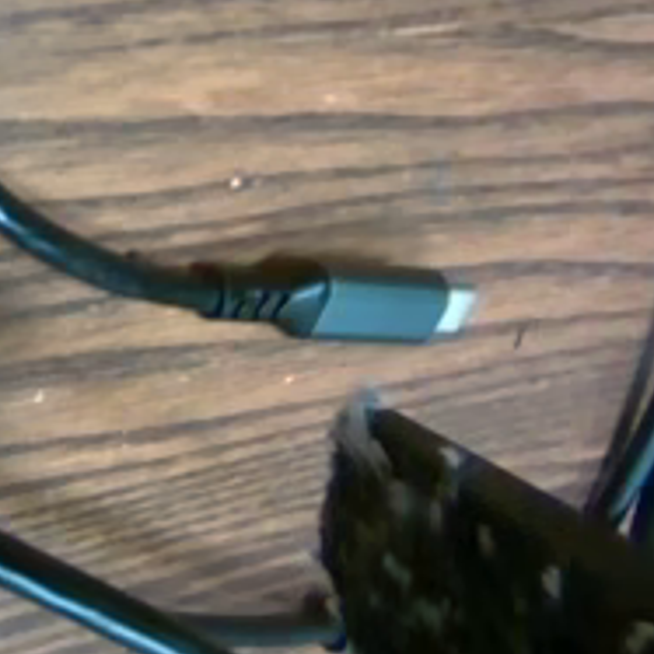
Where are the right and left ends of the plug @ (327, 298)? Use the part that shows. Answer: (473, 309) and (193, 287)
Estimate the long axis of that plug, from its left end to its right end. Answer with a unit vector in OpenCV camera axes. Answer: (0.78, 0.02, 0.62)
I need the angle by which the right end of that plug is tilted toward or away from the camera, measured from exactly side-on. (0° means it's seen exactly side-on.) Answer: Away by 39°
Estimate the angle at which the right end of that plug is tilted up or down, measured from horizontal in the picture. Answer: Down by 4°
